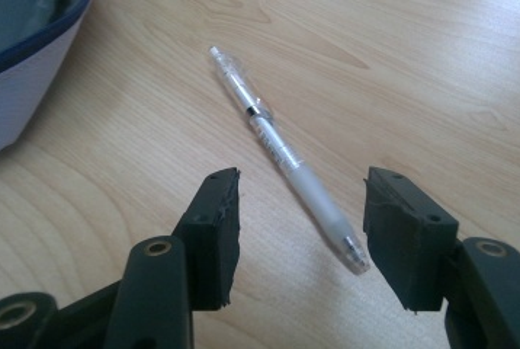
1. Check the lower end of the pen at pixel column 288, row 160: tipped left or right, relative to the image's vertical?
right
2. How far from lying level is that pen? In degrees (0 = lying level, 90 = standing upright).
0°
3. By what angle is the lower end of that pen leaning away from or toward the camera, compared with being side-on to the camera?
27° toward
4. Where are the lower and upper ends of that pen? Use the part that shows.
column 365, row 271 and column 211, row 48
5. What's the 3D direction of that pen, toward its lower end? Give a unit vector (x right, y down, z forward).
x=0.49, y=0.78, z=-0.39
